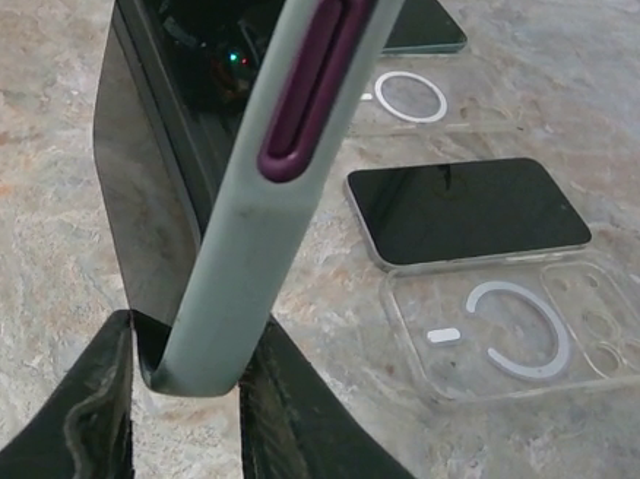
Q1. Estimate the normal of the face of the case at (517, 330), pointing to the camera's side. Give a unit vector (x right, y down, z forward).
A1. [0.31, -0.50, -0.81]

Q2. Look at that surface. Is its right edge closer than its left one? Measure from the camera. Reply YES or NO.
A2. NO

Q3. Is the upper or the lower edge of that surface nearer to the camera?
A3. Lower.

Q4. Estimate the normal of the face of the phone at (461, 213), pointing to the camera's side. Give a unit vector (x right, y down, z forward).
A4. [0.28, -0.51, -0.81]

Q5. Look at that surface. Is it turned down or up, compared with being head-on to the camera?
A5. Up.

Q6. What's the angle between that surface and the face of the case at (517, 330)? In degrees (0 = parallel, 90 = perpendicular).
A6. 2°.

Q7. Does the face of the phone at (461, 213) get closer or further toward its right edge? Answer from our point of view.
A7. Further.

